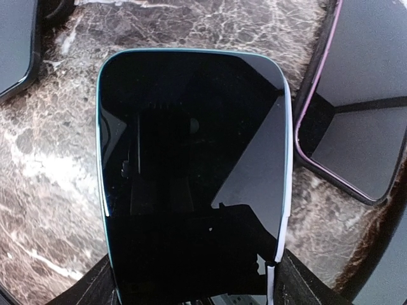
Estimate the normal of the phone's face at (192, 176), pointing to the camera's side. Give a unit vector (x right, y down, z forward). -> [0.09, -0.05, -0.99]
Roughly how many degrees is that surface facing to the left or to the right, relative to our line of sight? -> 2 degrees right
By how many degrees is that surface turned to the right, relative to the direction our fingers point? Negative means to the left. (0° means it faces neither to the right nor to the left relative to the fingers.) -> 4
